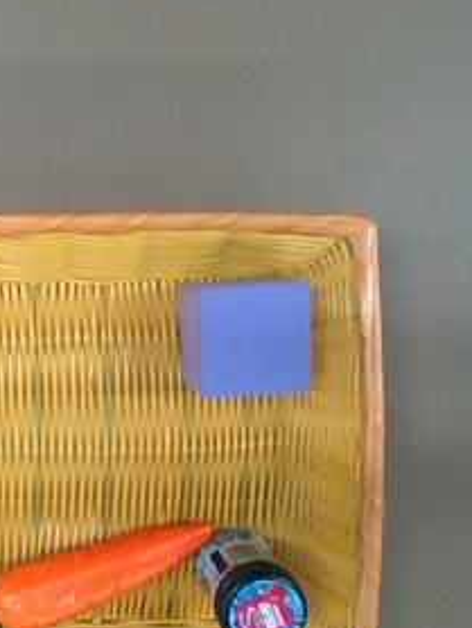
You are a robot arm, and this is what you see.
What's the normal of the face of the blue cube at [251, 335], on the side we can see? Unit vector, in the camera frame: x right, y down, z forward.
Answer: (0.23, 0.06, -0.97)
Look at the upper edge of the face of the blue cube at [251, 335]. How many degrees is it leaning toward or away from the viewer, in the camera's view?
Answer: 5° toward
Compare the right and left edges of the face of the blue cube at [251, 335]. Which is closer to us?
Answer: left
